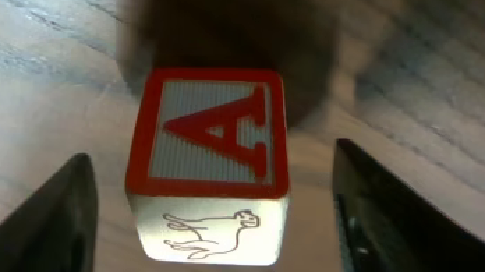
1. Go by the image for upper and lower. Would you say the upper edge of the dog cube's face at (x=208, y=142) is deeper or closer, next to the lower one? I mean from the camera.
Deeper.
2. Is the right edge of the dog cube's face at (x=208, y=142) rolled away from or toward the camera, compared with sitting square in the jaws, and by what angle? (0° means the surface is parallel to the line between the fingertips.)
Toward by 2°.
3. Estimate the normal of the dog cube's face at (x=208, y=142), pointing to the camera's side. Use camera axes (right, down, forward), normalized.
[0.04, -0.49, -0.87]
